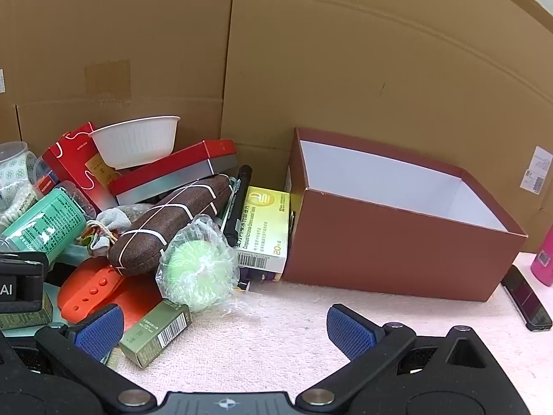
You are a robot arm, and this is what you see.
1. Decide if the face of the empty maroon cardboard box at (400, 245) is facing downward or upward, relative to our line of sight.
down
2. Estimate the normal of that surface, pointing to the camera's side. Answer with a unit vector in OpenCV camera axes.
[-0.02, 0.55, -0.84]
